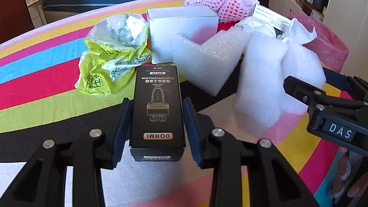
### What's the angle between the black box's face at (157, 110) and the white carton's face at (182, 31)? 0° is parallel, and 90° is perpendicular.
87°.

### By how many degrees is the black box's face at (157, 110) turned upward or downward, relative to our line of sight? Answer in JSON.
{"direction": "up", "degrees": 36}

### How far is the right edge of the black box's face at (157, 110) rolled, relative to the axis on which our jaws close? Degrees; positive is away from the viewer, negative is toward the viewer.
-2

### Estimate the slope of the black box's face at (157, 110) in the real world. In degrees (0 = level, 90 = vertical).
4°.

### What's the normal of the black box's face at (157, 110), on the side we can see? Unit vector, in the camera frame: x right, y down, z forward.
(0.10, -0.63, -0.77)

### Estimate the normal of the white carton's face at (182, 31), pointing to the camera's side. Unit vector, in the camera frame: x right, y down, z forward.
(0.29, 0.73, -0.62)

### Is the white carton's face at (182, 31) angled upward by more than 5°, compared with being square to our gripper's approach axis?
No.

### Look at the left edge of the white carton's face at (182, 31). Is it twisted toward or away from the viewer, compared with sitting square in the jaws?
Toward.

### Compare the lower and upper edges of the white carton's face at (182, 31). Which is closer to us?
Upper.

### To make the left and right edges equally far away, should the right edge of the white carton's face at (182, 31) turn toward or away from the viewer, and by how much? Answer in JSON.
{"turn": "toward", "degrees": 19}

